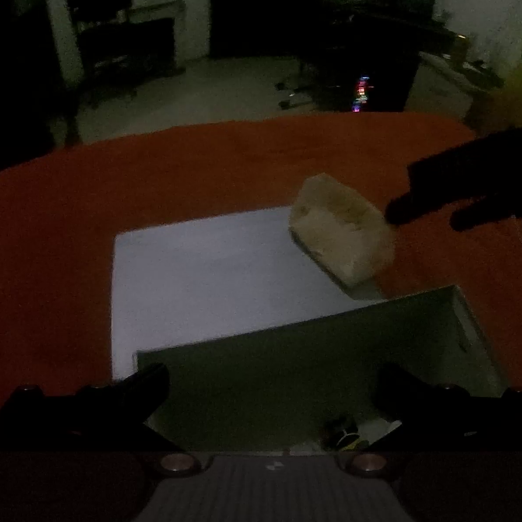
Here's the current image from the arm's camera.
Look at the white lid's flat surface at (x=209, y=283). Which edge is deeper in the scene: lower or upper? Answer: the upper edge
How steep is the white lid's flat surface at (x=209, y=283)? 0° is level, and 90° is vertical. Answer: 2°
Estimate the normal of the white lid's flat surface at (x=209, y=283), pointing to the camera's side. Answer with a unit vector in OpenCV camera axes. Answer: (0.04, -0.65, -0.76)
